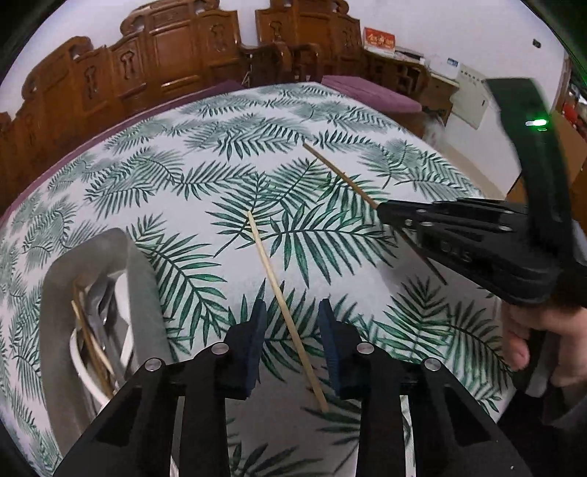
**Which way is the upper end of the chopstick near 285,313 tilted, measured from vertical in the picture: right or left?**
Left

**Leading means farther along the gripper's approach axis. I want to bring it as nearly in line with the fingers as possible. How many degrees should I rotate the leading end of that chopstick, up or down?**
Turn it 40° down

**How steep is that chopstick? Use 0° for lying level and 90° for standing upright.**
1°

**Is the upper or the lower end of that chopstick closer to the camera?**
Lower

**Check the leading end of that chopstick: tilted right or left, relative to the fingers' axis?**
Left

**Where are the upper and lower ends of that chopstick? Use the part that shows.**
247,211 and 327,411

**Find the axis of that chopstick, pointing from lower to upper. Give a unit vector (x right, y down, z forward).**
x=-0.36, y=-0.74, z=0.56

